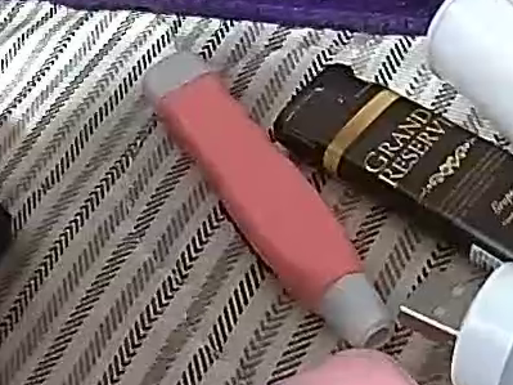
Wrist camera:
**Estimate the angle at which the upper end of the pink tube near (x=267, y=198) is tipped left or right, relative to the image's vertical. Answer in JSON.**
{"direction": "left", "degrees": 38}

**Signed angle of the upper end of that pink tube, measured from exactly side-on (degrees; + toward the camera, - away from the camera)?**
-38

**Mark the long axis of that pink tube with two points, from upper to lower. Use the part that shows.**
(x=159, y=60) and (x=377, y=337)

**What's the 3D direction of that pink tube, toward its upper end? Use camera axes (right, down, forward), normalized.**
x=-0.49, y=-0.63, z=0.60

